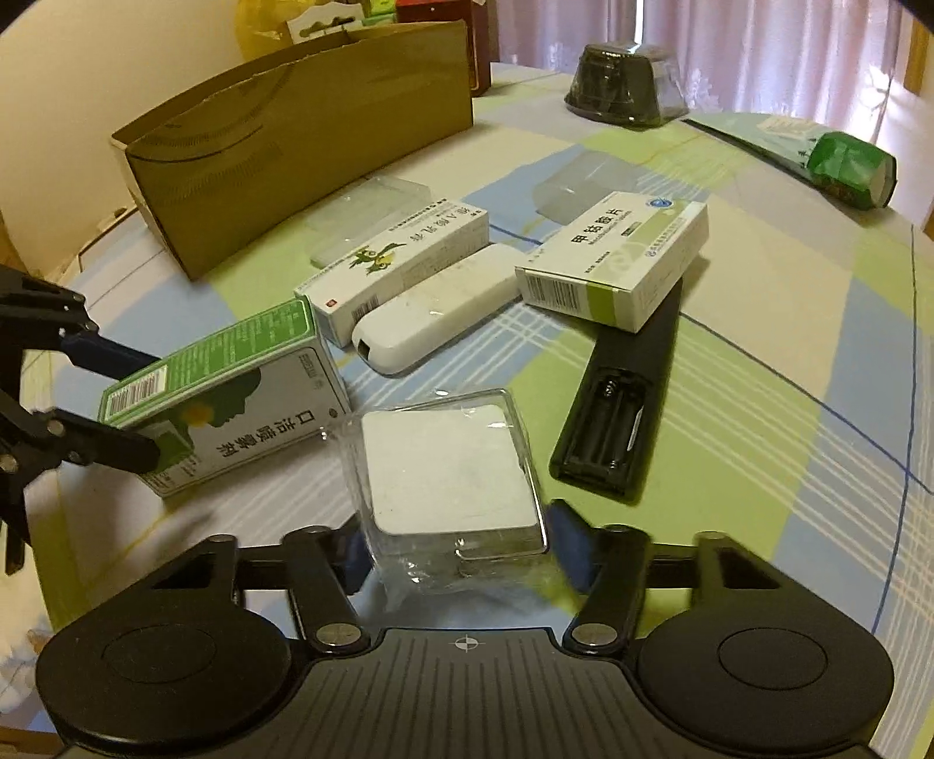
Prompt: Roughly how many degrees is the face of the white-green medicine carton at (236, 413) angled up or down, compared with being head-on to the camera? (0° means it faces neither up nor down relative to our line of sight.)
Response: down by 45°

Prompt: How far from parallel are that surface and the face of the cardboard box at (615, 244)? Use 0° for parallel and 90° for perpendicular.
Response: 80°

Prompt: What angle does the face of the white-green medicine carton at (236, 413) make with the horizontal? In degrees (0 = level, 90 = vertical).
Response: 86°

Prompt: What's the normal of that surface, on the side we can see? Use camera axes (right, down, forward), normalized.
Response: [0.40, 0.66, -0.63]

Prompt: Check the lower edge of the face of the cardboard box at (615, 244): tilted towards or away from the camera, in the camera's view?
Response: towards

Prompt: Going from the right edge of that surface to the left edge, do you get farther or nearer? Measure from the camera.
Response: farther

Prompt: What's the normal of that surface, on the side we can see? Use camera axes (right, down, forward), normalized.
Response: [-0.28, -0.72, -0.64]

